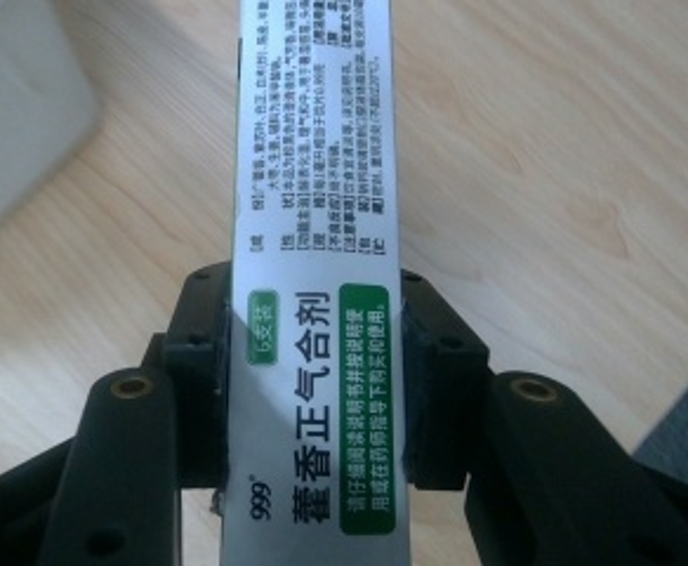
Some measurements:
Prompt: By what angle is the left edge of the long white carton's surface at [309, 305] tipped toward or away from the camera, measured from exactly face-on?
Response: toward by 8 degrees

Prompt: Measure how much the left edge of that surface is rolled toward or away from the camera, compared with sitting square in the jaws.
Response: toward by 1 degree

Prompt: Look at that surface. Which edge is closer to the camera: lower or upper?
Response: lower

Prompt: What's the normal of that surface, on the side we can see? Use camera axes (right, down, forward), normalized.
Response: [0.19, -0.23, -0.95]

